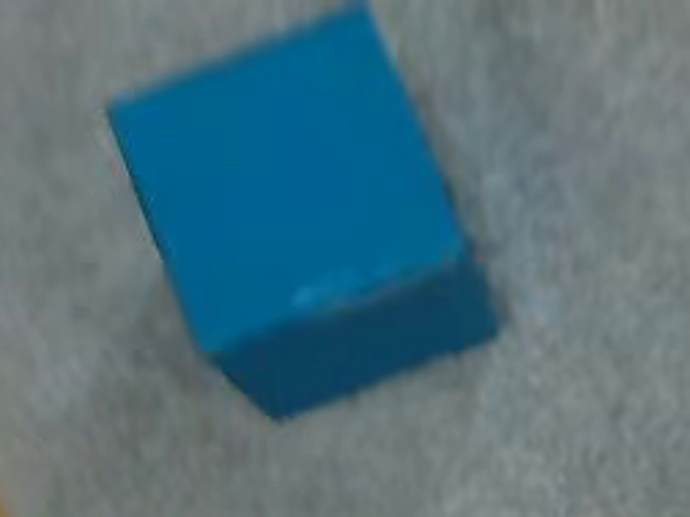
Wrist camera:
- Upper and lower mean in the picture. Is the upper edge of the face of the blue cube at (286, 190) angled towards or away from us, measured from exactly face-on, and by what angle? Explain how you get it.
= Normal (right, down, forward): x=-0.16, y=-0.35, z=-0.92
Result: away by 23 deg
